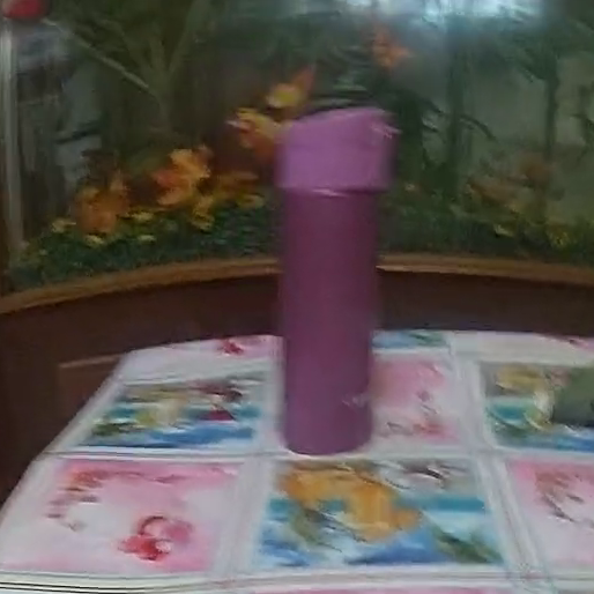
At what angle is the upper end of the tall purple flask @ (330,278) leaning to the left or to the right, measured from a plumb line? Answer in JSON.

{"direction": "right", "degrees": 1}

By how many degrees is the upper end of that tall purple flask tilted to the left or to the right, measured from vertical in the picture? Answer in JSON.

{"direction": "right", "degrees": 1}

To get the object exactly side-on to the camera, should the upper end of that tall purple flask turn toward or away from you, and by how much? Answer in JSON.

{"turn": "away", "degrees": 12}

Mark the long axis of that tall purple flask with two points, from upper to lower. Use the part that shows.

(337,105) and (328,455)

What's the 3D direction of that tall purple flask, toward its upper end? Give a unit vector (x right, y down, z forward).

(-0.03, -0.97, -0.22)

